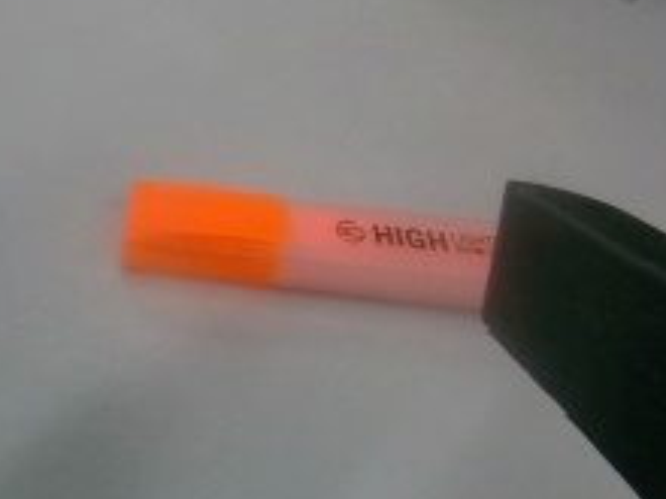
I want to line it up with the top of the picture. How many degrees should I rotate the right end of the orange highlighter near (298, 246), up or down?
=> turn it up by 7 deg
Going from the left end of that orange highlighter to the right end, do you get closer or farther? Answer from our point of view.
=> farther
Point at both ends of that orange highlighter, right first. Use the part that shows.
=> (492, 269) and (126, 226)
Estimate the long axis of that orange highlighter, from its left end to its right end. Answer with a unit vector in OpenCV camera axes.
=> [0.95, 0.10, 0.31]
